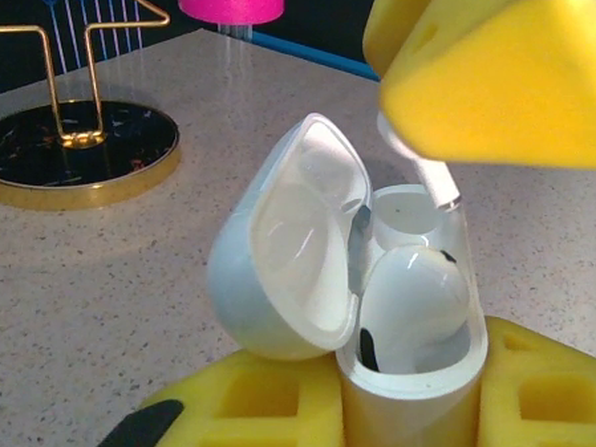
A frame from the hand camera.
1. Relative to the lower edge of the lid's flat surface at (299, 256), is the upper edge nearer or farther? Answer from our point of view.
Farther
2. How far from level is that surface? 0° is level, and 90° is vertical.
47 degrees
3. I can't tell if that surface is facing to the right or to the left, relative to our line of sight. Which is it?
Right
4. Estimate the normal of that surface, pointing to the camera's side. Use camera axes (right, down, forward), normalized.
x=0.76, y=-0.48, z=-0.44
